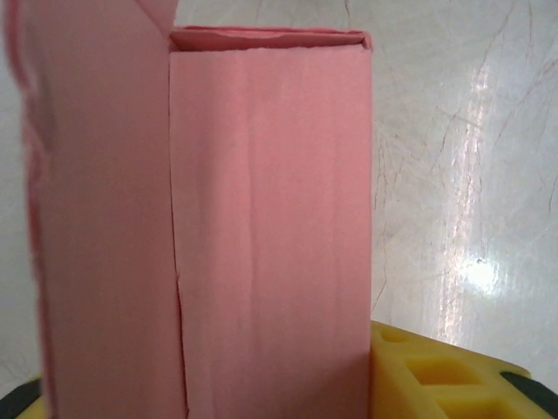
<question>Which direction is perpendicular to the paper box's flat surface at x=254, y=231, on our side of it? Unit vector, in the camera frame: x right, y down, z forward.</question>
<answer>(0.04, 0.09, -1.00)</answer>
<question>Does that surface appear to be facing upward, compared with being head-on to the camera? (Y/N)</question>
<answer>N</answer>
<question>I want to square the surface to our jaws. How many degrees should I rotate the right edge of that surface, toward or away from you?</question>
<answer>Turn it toward me by 2 degrees.</answer>
